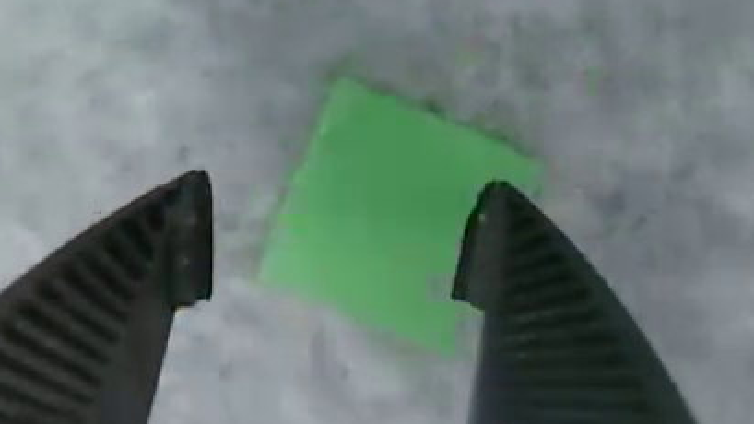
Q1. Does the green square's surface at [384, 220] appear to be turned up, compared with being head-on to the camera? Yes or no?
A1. No

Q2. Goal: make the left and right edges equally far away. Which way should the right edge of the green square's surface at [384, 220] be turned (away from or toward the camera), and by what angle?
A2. Turn it toward the camera by 6 deg

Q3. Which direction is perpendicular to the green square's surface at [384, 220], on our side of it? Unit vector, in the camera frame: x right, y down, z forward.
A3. x=0.09, y=0.24, z=-0.97

